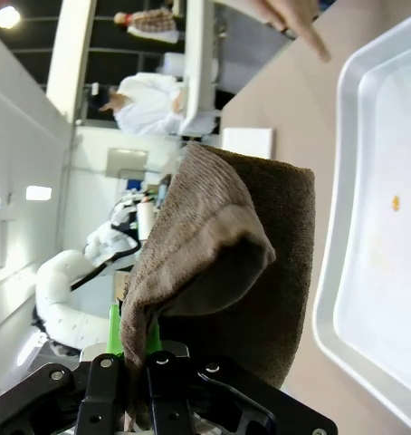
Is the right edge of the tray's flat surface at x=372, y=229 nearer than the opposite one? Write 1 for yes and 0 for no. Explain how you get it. Normal (right, down, forward): (-0.96, -0.11, -0.25)
Result: 1
